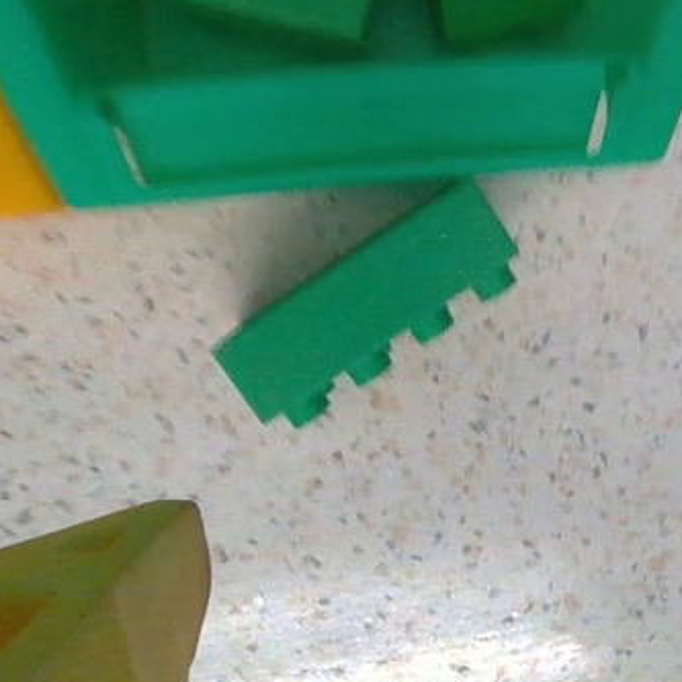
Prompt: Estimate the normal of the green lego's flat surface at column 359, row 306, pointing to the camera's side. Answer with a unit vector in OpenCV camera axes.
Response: (-0.06, 0.17, -0.98)

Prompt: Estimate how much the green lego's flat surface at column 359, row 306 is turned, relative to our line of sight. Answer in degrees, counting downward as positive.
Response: 8

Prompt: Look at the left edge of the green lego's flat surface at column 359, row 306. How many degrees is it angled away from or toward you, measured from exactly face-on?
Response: Away from me by 2 degrees.

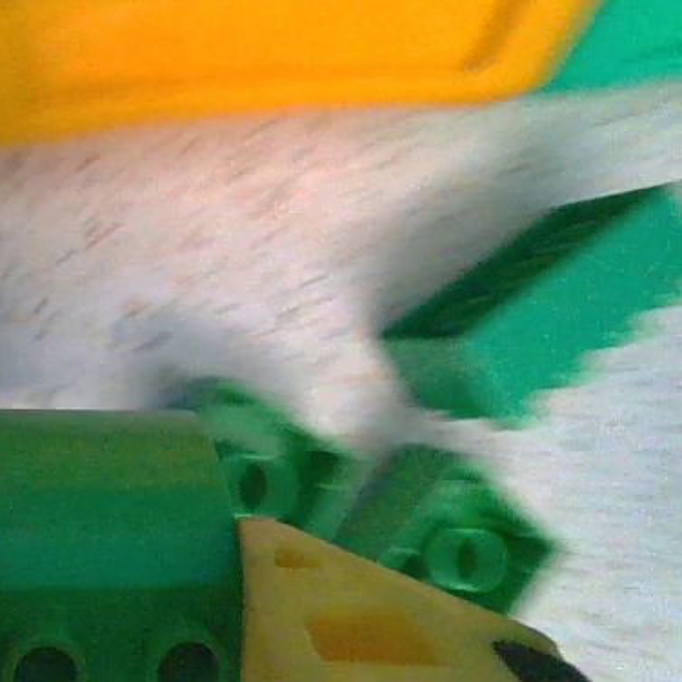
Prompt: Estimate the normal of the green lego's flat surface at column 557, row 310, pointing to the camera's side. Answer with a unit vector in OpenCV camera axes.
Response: (0.47, 0.00, -0.88)

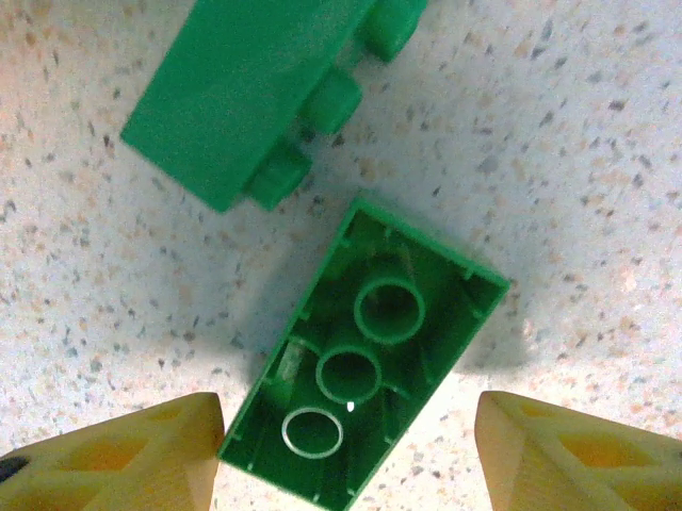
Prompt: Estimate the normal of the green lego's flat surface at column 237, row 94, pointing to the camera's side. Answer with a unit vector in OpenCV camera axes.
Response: (-0.08, 0.29, -0.95)

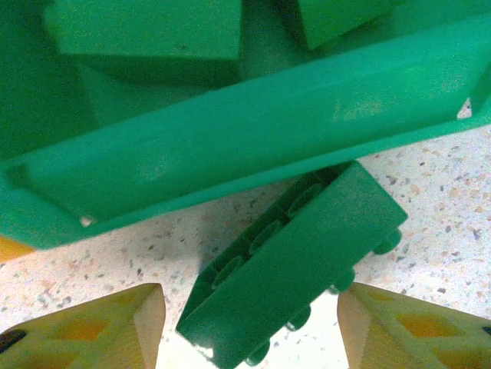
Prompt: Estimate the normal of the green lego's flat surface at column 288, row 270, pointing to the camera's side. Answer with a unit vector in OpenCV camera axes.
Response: (-0.06, 0.14, -0.99)

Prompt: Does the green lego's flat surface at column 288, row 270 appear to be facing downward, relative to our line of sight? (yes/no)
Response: Yes.

